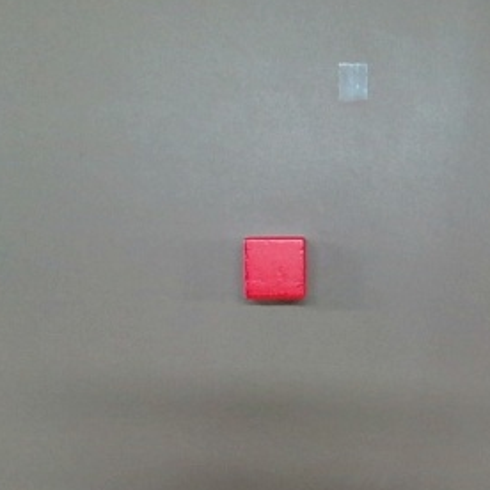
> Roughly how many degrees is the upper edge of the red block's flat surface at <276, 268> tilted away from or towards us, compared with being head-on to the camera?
4° towards
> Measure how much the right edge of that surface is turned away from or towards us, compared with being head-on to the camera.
2° towards
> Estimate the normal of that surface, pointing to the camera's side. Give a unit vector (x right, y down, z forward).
x=-0.07, y=0.03, z=-1.00
